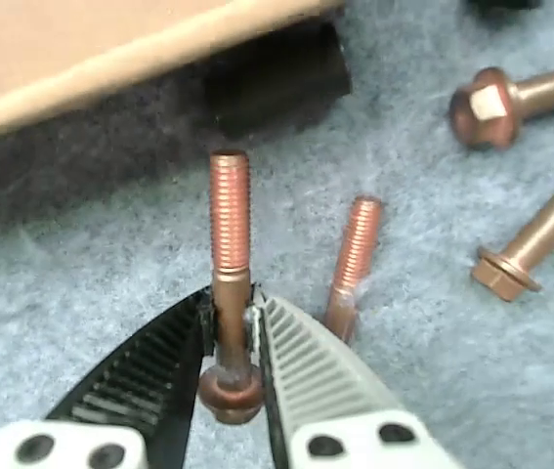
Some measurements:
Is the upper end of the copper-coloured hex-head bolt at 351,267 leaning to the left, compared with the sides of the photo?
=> no
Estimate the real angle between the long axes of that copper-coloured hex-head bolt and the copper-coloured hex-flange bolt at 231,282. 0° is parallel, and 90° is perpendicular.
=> 8°
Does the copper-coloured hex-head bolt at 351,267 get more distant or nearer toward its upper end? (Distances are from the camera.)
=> nearer
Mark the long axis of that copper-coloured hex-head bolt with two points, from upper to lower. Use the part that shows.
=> 371,196 and 331,337
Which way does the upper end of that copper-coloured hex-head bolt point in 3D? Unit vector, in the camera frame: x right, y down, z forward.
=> x=0.18, y=-0.91, z=-0.37
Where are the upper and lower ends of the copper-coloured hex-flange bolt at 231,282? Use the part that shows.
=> 232,150 and 229,423
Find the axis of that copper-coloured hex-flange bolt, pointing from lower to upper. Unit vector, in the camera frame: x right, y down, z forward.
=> x=0.05, y=-0.93, z=-0.37
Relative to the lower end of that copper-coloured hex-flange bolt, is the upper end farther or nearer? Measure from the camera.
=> nearer
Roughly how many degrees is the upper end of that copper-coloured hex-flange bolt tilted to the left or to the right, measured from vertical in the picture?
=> to the right by 1°
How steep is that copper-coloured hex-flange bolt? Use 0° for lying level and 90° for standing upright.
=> 2°
